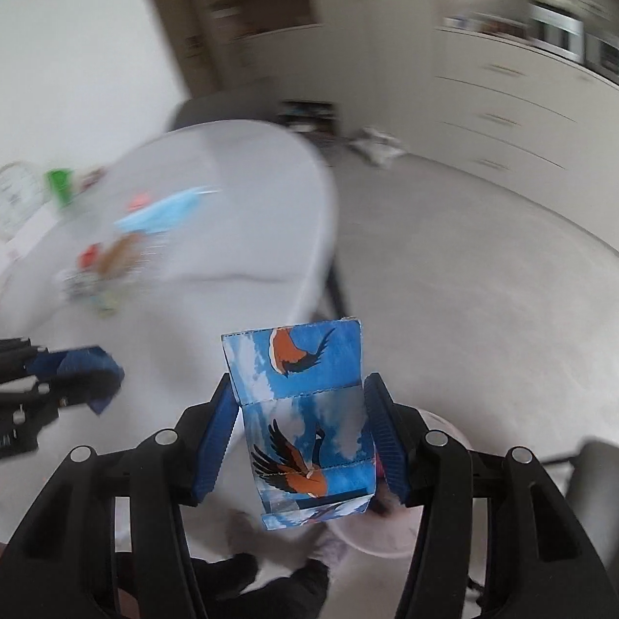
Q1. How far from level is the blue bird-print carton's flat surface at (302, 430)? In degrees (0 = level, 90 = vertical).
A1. 38°

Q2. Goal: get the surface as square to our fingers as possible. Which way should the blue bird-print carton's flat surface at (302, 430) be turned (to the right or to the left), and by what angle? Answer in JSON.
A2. {"turn": "left", "degrees": 6}

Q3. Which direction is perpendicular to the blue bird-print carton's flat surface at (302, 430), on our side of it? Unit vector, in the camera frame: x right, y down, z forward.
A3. (0.13, 0.00, -0.99)

